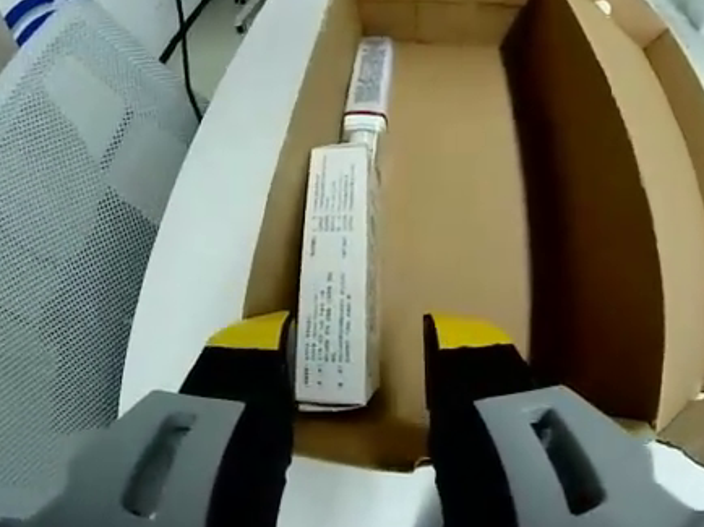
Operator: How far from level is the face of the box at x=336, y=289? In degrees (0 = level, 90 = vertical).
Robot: 5 degrees.
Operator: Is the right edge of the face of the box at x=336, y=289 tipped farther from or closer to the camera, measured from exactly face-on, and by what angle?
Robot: 7 degrees closer.
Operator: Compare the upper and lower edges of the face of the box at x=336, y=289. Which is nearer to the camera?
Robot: Lower.
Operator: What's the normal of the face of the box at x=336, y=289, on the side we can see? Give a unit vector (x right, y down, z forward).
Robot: [-0.09, -0.23, -0.97]
